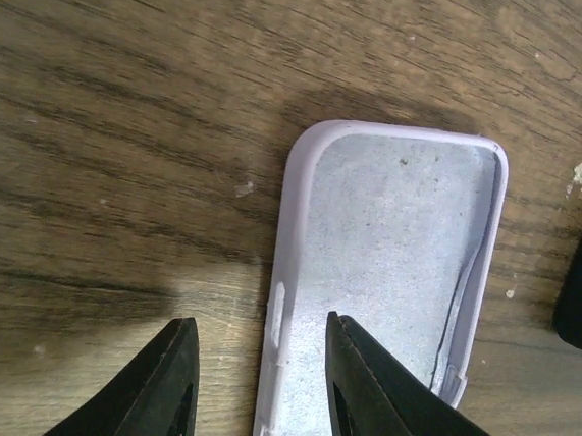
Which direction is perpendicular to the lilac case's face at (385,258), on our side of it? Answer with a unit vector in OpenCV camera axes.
[0.43, 0.26, -0.86]

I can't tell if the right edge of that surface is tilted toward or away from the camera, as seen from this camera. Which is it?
away from the camera

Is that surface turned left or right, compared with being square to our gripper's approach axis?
right

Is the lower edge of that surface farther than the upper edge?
yes

